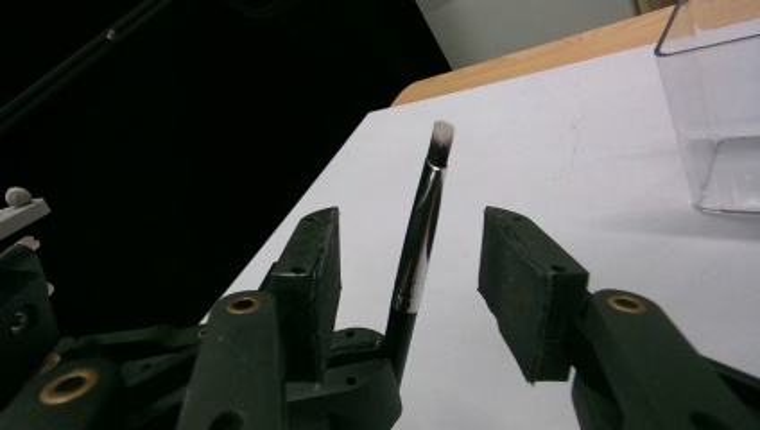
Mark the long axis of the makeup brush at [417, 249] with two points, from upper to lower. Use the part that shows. [445, 121] and [388, 381]
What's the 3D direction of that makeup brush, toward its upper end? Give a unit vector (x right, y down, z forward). [0.14, -0.89, -0.43]
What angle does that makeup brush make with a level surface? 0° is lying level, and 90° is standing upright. 45°
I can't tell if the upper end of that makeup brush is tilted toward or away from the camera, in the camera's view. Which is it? toward the camera
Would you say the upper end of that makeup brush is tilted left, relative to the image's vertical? no
